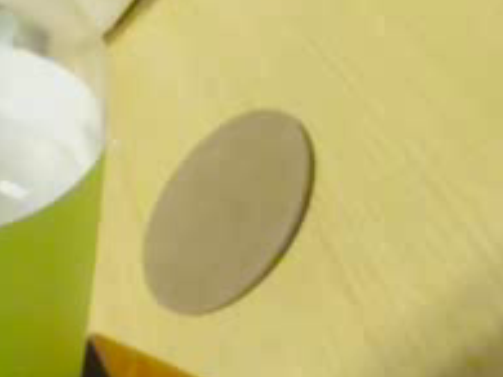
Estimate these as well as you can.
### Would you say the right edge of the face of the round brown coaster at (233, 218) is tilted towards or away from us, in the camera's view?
towards us

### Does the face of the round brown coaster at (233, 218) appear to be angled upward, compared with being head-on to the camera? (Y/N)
Y

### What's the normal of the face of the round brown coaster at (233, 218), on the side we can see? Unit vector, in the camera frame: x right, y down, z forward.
(-0.72, -0.43, -0.54)

